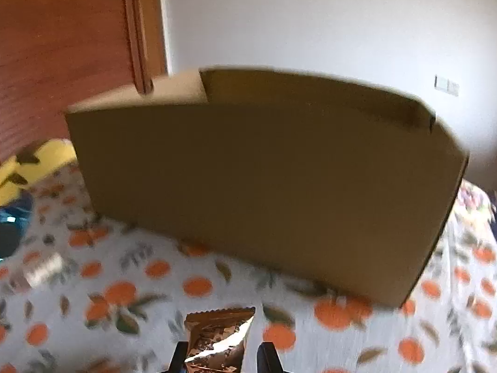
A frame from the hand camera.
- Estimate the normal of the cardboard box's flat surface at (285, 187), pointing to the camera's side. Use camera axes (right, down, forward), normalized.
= x=-0.40, y=0.46, z=-0.79
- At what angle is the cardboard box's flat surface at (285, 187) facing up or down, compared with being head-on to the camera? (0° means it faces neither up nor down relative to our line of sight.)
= 29 deg down
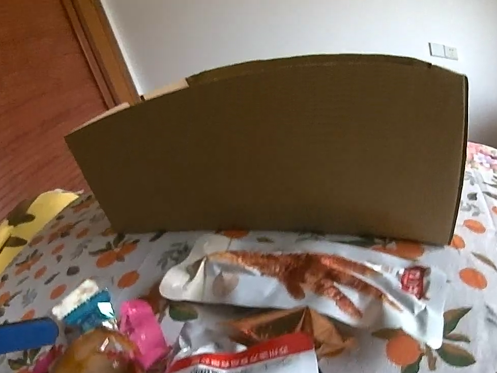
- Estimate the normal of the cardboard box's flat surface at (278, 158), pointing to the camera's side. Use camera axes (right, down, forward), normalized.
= x=-0.31, y=0.49, z=-0.81
